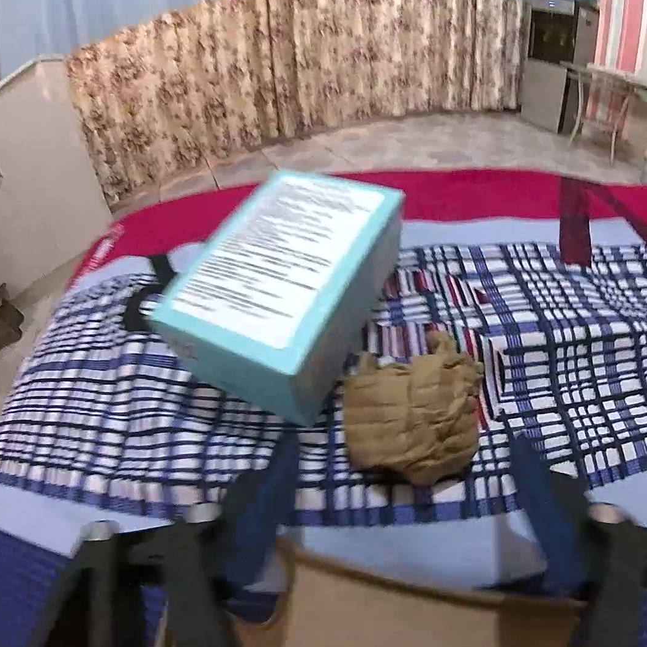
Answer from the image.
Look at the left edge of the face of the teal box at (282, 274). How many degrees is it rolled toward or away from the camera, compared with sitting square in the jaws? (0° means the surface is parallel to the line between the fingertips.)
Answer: 3 degrees toward the camera.
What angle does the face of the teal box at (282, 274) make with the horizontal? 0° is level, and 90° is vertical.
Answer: 6 degrees.
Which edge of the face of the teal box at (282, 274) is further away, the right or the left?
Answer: The left edge.
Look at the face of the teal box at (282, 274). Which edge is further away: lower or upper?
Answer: The upper edge.
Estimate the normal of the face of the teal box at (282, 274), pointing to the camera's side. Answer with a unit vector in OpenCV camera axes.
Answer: [-0.10, -0.59, -0.80]
